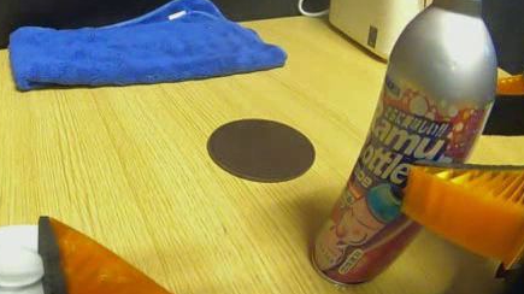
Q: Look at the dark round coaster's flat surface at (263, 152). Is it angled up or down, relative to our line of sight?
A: up
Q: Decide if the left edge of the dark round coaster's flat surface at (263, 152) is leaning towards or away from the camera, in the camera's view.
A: towards
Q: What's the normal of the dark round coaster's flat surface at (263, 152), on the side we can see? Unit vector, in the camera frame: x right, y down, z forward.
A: [0.16, -0.80, -0.58]
